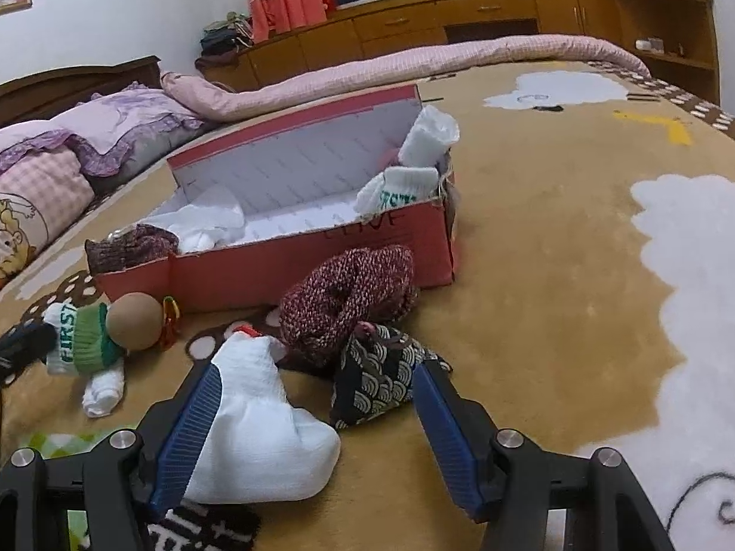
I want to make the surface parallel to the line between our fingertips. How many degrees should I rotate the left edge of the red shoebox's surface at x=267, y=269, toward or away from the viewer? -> turn it 11° toward the viewer
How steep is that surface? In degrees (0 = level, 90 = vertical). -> 88°
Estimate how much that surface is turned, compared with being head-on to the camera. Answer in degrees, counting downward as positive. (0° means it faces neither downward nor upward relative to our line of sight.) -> 41
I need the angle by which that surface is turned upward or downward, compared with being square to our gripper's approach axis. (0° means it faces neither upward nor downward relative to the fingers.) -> 26° down
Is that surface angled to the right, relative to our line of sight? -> no
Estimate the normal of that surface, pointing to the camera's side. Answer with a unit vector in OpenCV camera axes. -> [-0.09, 0.64, -0.76]
